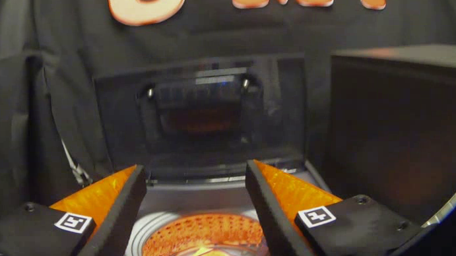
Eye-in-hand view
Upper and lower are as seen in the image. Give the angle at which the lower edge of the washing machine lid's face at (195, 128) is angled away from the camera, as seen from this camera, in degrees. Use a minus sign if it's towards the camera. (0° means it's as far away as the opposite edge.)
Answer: 23
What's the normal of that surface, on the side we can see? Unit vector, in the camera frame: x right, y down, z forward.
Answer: (0.08, 0.39, -0.92)
